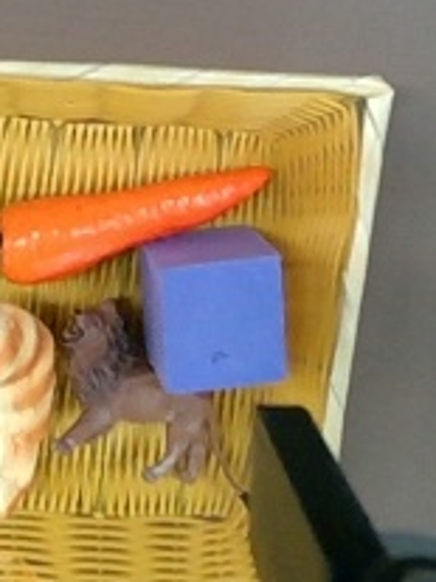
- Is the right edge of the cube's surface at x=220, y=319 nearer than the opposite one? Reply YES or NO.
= NO
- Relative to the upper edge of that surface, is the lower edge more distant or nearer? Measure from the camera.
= more distant
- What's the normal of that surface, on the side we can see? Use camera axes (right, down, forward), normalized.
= [0.21, 0.30, -0.93]
